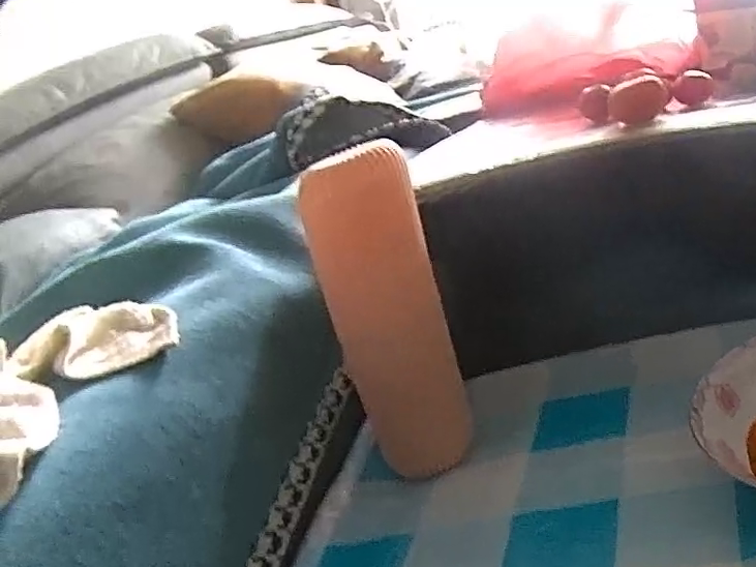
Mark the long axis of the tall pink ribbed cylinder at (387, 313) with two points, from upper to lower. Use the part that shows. (343, 153) and (443, 473)
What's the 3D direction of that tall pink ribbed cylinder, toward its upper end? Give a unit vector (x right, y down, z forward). (-0.33, -0.91, -0.26)
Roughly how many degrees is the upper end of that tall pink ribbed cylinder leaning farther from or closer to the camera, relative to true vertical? 0°
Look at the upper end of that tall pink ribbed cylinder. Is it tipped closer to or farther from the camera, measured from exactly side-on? Closer to the camera
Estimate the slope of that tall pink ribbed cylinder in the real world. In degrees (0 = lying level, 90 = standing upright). 87°
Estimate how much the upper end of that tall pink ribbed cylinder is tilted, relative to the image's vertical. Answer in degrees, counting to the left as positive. 17
